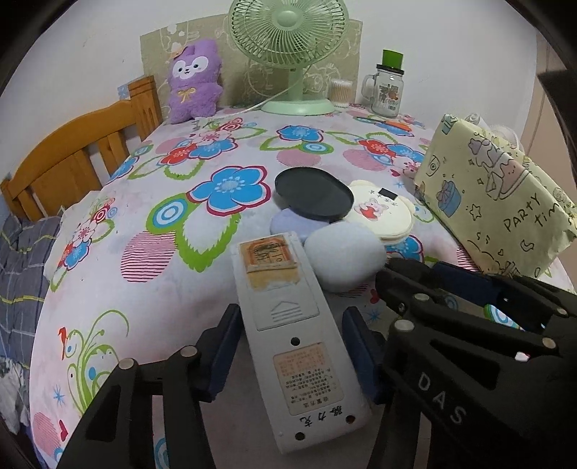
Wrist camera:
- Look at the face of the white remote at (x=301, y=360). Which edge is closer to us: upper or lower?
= the lower edge
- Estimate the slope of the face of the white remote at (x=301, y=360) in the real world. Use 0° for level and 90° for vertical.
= 2 degrees
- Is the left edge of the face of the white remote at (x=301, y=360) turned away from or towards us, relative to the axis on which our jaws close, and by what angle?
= 1 degree away from us
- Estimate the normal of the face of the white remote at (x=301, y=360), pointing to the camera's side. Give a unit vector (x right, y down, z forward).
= x=-0.01, y=-0.69, z=-0.73
